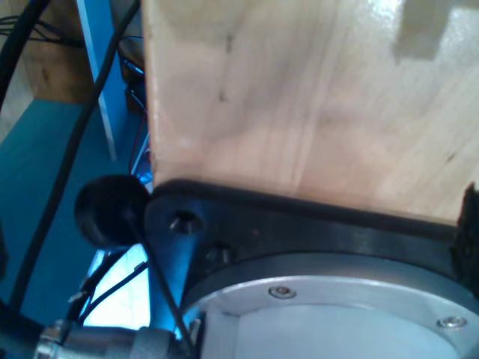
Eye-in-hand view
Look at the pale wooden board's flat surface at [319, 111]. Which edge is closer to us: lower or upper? The upper edge
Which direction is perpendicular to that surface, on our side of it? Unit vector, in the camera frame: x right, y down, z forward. [-0.13, 0.70, -0.71]
